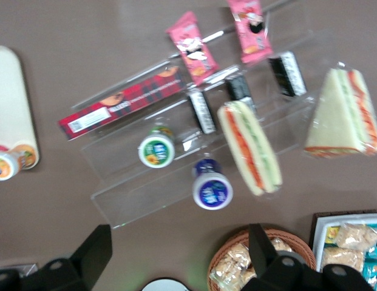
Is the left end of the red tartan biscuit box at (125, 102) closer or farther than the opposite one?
farther

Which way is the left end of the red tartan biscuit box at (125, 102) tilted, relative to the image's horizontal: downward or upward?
down

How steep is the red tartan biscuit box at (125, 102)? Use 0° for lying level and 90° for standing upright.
0 deg

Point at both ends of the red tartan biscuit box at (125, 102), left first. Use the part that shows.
(63, 131) and (182, 76)

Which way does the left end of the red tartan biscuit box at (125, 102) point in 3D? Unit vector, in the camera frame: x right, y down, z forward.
(-0.91, 0.40, 0.09)

